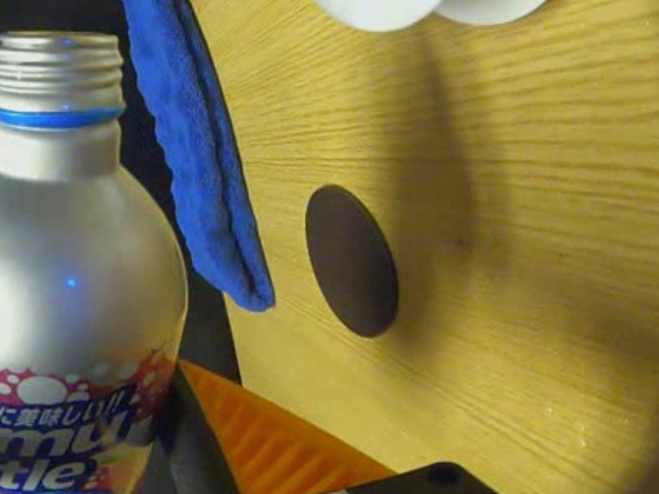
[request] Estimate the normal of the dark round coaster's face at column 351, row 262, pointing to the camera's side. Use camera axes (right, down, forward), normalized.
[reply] x=-0.85, y=0.32, z=-0.42
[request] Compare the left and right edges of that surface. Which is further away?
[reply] The left edge
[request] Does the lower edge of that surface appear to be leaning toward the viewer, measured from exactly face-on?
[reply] No
